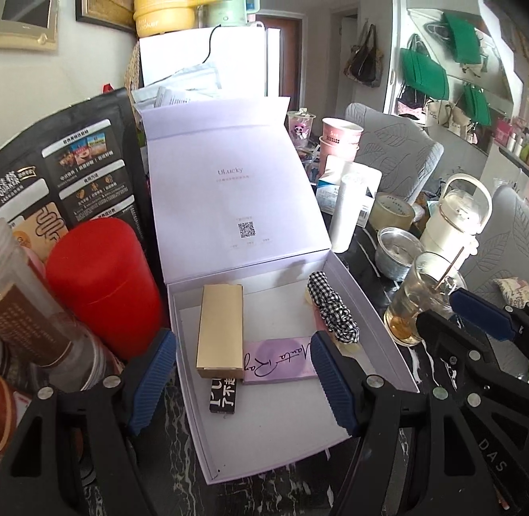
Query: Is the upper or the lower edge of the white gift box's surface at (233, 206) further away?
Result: The upper edge
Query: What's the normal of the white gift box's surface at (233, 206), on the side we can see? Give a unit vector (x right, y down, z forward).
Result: x=0.22, y=-0.24, z=-0.95
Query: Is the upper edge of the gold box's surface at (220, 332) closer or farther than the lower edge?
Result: Farther
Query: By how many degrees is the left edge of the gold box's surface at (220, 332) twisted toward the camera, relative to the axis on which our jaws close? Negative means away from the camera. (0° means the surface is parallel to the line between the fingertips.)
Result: 0
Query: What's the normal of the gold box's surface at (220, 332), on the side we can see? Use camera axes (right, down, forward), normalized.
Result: x=0.09, y=-0.70, z=-0.71
